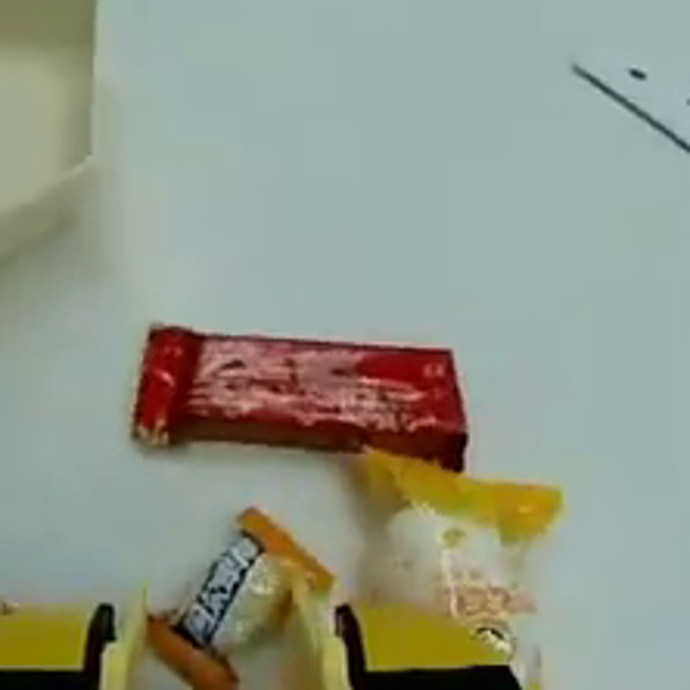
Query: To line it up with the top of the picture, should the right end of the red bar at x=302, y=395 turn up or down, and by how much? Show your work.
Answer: Ends: right x=467, y=402; left x=137, y=384
Result: Turn it up by 3 deg.
